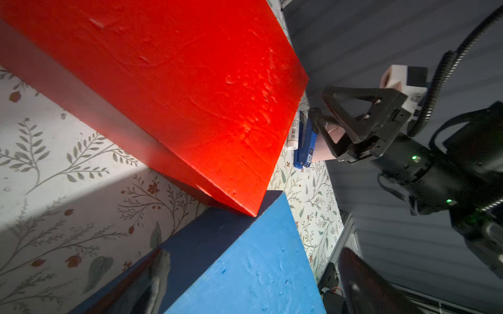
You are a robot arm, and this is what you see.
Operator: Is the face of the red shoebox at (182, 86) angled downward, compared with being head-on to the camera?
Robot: nope
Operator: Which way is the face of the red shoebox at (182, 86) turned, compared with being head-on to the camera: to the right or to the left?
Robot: to the right
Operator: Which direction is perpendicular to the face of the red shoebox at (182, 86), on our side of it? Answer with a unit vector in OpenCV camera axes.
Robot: x=0.67, y=-0.11, z=-0.73
